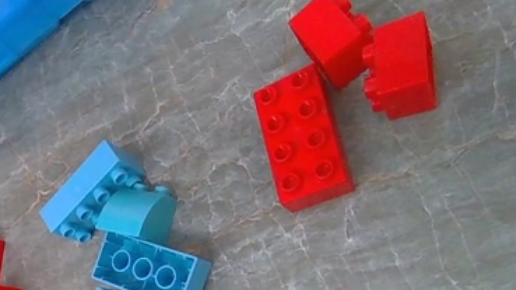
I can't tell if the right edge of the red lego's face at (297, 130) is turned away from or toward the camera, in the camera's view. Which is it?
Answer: toward the camera
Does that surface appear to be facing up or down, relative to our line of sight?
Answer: up
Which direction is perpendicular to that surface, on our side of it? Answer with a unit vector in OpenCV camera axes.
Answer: (-0.38, -0.30, -0.87)
